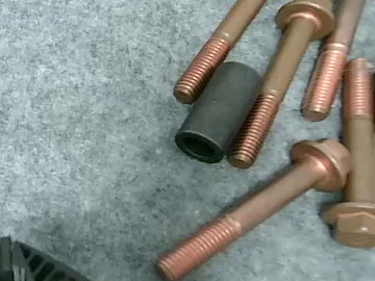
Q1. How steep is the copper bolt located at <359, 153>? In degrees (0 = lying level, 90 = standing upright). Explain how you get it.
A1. Ends: upper <361, 58>; lower <356, 247>
Axis, lower to upper (right, down, forward): (0.16, -0.82, 0.55)
Up: (0.28, -0.41, -0.87)
Result: 5°

